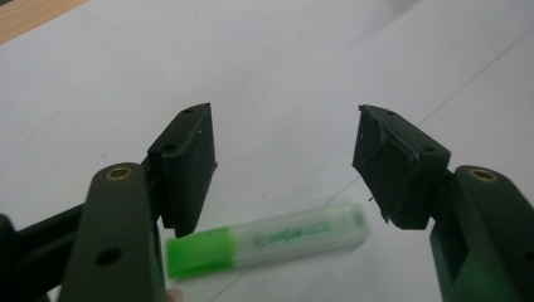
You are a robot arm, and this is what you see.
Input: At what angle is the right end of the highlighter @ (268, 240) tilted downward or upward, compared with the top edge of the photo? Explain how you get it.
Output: Ends: right (365, 219); left (167, 260)
Result: 12° up.
